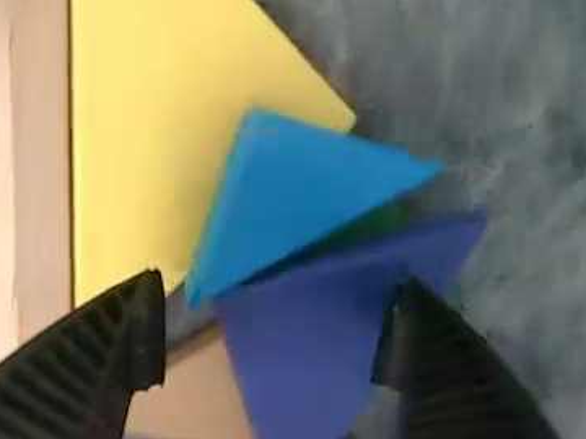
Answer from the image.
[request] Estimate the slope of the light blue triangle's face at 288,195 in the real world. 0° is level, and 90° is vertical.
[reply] 4 degrees
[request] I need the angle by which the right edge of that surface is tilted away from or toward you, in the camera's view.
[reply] 7 degrees away
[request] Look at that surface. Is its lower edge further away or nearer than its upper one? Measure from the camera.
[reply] further away
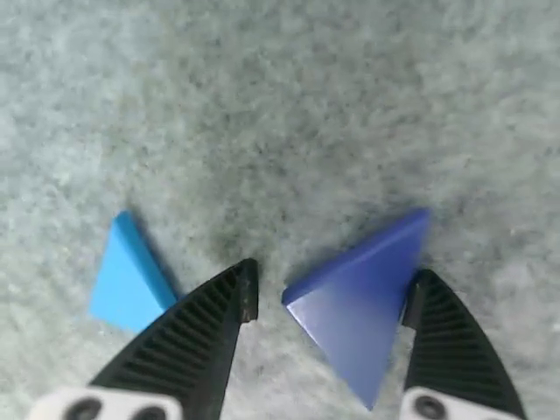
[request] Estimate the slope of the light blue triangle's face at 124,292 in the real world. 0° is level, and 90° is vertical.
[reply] 5 degrees
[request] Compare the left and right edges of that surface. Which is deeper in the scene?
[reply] left
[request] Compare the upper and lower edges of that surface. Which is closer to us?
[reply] upper
